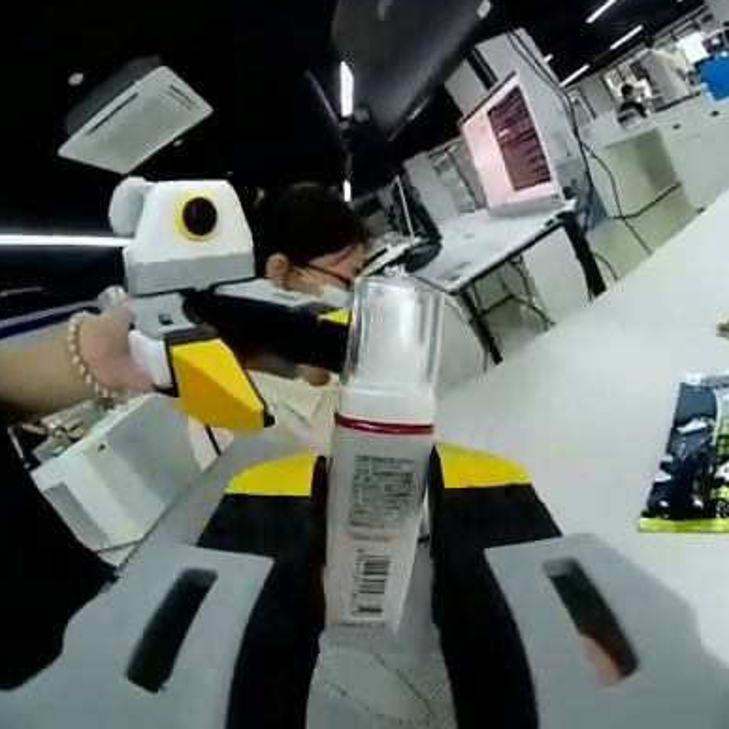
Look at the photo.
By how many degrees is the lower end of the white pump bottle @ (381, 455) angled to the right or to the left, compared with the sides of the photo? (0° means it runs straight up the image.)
6° to the left
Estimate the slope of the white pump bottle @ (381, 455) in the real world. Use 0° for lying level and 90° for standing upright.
55°
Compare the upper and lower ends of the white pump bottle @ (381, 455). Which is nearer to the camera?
the upper end
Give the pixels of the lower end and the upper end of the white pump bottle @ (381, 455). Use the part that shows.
(360, 632) and (398, 273)
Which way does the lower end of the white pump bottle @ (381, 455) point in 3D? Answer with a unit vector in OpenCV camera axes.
(-0.09, 0.98, 0.17)
